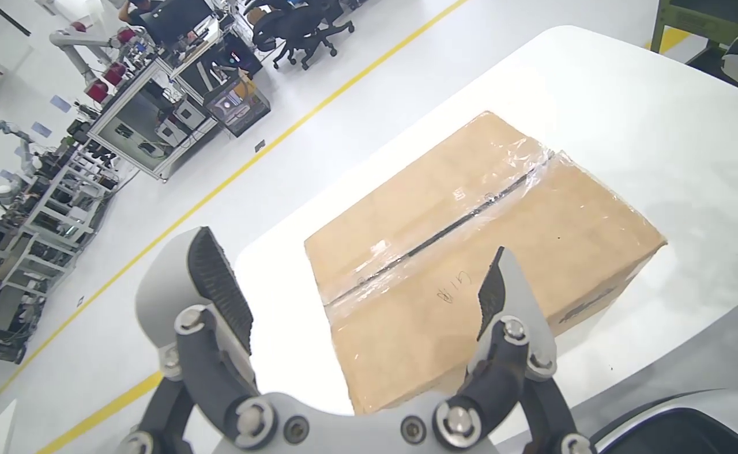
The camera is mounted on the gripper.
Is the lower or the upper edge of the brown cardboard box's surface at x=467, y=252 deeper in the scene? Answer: the upper edge
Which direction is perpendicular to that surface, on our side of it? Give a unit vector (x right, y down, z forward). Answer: x=-0.39, y=-0.51, z=-0.77
